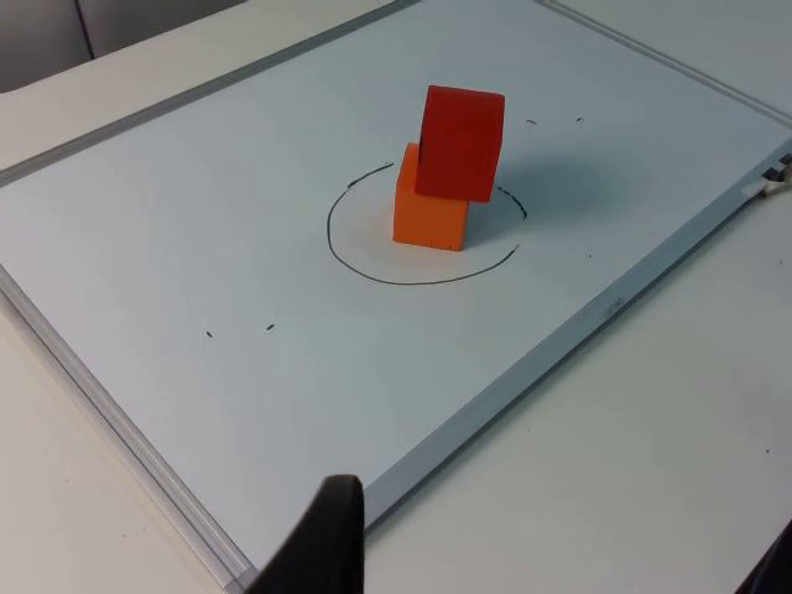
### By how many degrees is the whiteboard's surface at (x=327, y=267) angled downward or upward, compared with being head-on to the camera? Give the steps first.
Normal (right, down, forward): x=0.03, y=-0.66, z=-0.75
Result: Upward by 44 degrees.

